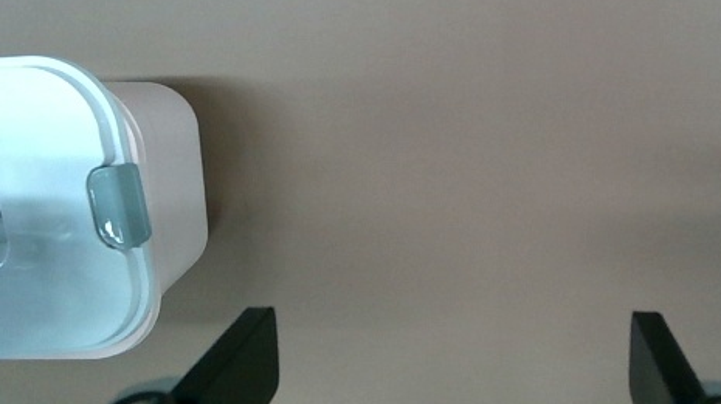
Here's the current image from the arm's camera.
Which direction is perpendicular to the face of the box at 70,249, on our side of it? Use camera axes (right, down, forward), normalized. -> x=-0.19, y=0.30, z=-0.94
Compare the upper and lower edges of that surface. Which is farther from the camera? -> The lower edge
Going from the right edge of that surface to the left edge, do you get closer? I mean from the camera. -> No
